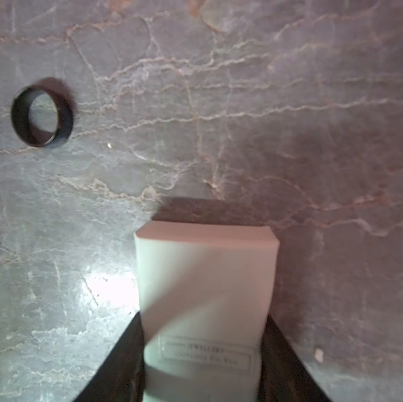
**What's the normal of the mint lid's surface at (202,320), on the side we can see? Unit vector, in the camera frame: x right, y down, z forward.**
[-0.06, 0.12, -0.99]

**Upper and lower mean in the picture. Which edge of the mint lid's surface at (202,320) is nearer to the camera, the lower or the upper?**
The upper edge.

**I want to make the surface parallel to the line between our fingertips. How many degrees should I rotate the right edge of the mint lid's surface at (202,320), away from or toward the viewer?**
Turn it away from the viewer by 5°.

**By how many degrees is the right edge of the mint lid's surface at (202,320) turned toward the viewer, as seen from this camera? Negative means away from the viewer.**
4

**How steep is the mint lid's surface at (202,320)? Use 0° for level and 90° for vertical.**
3°.

